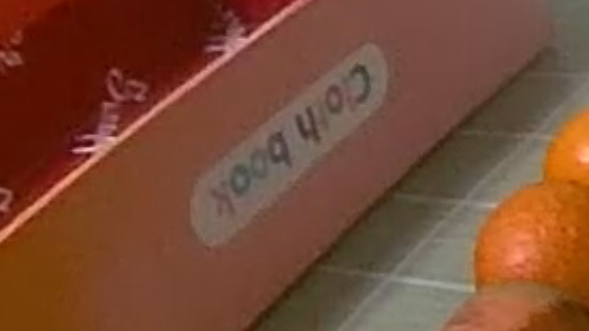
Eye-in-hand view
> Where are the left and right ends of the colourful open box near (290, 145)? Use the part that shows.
(191, 234) and (391, 59)
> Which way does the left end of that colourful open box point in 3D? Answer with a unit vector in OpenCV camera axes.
[-0.64, 0.50, -0.58]
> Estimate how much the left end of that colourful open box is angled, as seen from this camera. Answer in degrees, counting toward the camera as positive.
36
